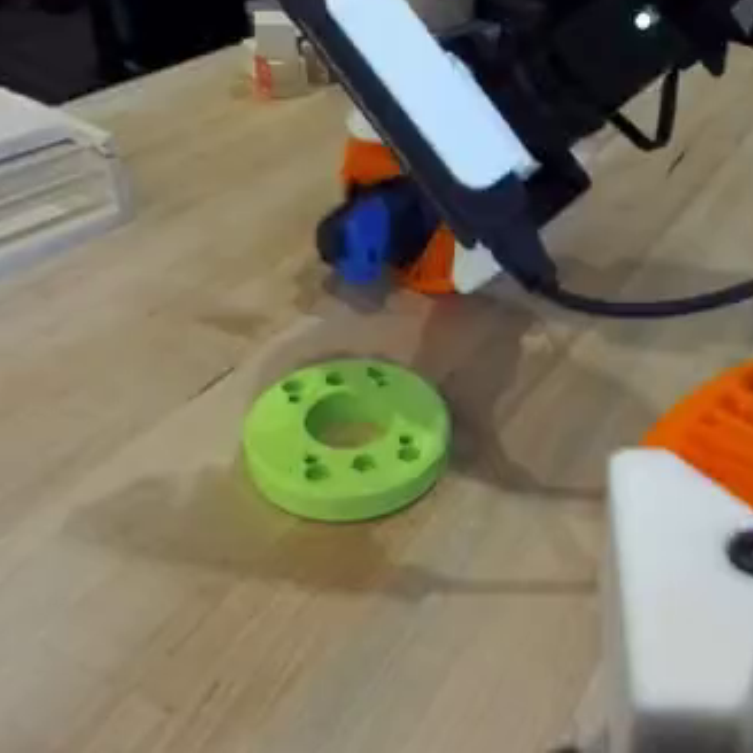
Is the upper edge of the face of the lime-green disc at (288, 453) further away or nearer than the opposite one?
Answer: Further away
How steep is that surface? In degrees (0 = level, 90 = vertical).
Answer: 1°
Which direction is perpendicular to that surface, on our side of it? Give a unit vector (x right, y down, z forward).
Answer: (-0.02, -0.76, -0.64)
